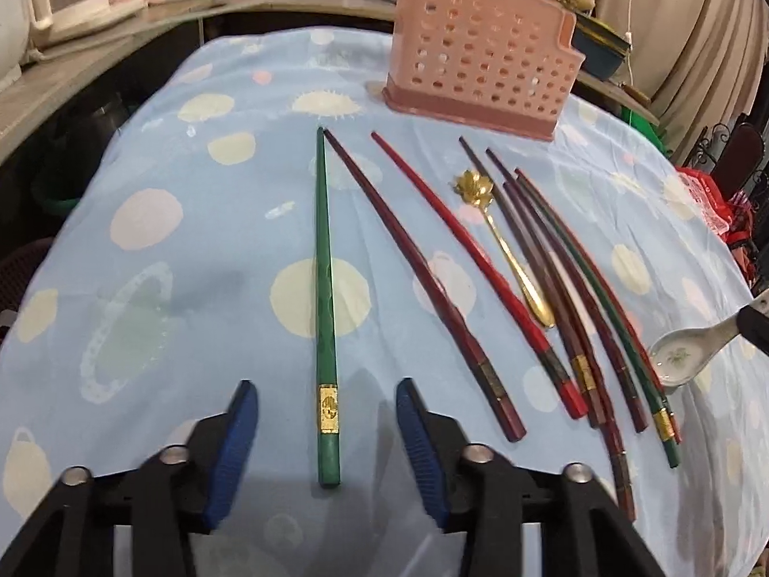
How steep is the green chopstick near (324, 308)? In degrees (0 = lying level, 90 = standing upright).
0°
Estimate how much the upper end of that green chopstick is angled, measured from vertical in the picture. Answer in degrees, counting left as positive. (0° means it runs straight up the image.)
2
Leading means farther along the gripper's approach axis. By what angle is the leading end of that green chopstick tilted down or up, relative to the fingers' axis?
39° up
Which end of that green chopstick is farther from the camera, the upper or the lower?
the upper end
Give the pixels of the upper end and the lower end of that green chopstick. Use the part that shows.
(319, 128) and (329, 488)
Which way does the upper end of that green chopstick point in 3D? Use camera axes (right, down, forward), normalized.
(-0.12, -0.81, 0.58)
